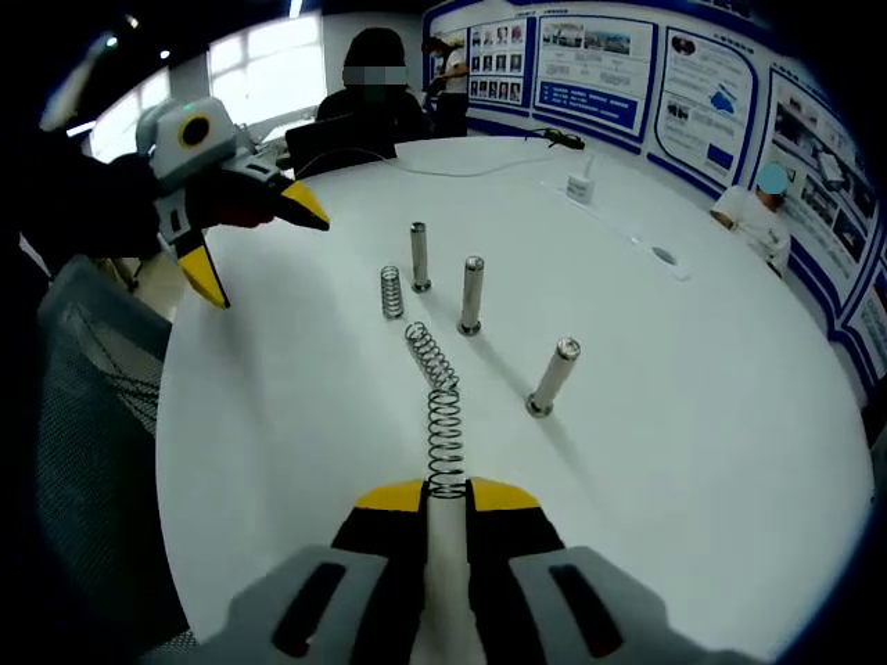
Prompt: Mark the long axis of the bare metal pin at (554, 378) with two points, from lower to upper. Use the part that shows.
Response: (533, 415) and (573, 339)

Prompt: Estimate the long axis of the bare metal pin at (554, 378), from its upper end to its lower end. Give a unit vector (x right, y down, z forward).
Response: x=0.01, y=0.67, z=0.74

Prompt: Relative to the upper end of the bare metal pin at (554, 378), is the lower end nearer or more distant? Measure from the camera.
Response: More distant.

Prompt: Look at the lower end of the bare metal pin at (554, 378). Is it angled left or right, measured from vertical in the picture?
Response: Left.

